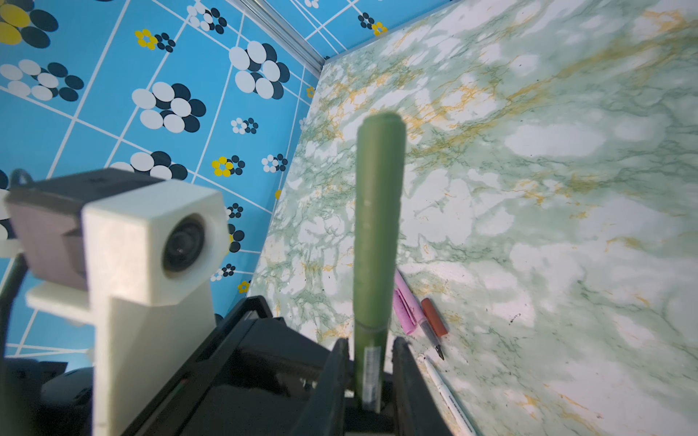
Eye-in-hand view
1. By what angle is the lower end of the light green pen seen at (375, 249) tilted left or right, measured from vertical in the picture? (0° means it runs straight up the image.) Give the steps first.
Ends: lower (366, 411); upper (383, 112)
Result: Left by 3°
